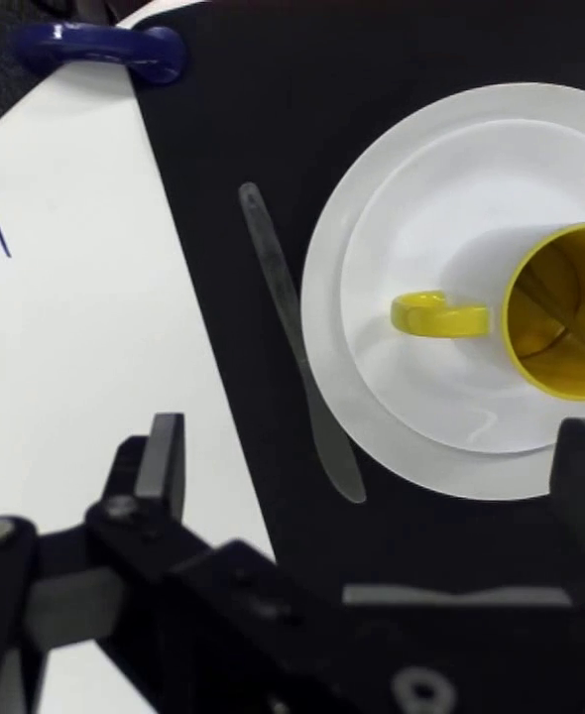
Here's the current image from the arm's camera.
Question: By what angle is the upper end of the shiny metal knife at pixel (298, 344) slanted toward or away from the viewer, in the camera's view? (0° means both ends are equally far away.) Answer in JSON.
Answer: {"direction": "toward", "degrees": 13}

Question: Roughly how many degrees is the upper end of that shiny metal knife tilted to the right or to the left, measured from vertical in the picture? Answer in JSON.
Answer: {"direction": "left", "degrees": 18}

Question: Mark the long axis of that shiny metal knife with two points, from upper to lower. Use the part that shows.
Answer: (245, 183) and (351, 505)

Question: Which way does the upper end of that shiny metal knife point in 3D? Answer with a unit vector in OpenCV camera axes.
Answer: [-0.31, -0.92, -0.23]

